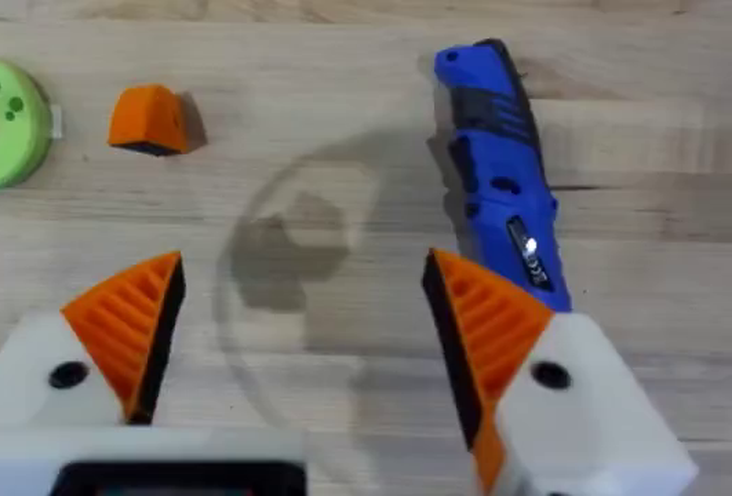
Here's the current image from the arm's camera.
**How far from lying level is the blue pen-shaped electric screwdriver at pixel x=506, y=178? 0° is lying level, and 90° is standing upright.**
4°

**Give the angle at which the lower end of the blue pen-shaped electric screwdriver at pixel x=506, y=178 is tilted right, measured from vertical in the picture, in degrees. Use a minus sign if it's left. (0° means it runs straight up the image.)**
15

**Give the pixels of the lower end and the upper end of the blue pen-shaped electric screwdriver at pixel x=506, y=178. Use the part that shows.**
x=542, y=315 and x=469, y=40

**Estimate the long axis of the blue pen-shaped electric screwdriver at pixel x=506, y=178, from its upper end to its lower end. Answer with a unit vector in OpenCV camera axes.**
(0.25, 0.97, 0.05)

